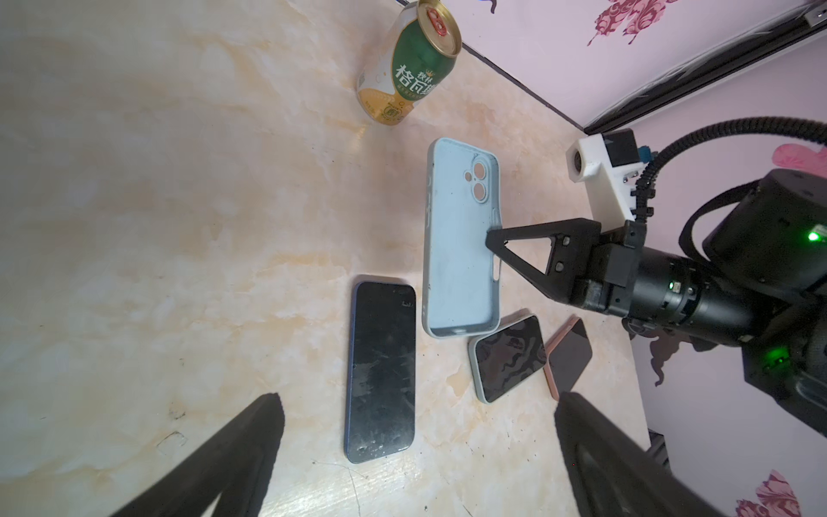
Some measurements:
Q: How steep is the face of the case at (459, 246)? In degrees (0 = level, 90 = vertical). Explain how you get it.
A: Normal (right, down, forward): [0.48, -0.01, -0.88]
Up: [0.59, -0.19, -0.79]
Result: 13 deg
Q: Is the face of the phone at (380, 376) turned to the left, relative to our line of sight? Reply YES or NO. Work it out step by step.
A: Normal (right, down, forward): [0.59, -0.16, -0.79]
Result: NO
